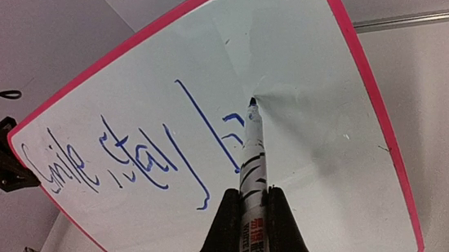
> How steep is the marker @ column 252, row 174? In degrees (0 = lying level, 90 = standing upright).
18 deg
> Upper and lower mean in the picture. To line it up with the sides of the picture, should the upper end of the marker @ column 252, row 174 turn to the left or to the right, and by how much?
turn it 1 deg left
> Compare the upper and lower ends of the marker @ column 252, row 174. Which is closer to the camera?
lower
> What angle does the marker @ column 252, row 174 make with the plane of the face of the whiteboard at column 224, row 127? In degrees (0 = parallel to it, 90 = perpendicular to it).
81 deg
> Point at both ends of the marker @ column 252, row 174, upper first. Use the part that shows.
column 253, row 98 and column 252, row 251
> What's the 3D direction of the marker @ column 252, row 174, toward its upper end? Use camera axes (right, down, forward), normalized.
x=0.10, y=-0.54, z=0.84
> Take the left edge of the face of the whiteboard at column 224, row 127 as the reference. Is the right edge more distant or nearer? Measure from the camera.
nearer
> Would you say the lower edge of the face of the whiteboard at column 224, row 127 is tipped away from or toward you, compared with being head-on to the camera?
away
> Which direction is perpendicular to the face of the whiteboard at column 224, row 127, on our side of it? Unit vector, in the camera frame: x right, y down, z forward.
x=-0.25, y=0.55, z=-0.80
